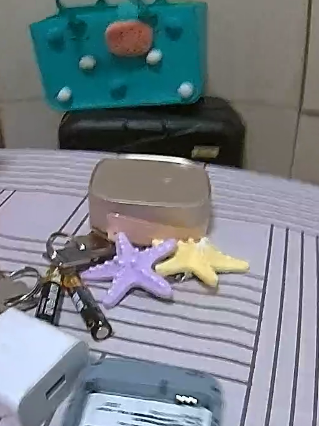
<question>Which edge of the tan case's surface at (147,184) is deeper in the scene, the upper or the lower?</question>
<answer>The upper edge</answer>
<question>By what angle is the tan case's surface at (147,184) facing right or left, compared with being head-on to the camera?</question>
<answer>6° right</answer>
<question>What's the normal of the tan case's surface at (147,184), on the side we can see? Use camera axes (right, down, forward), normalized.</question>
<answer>x=0.07, y=-0.86, z=-0.51</answer>
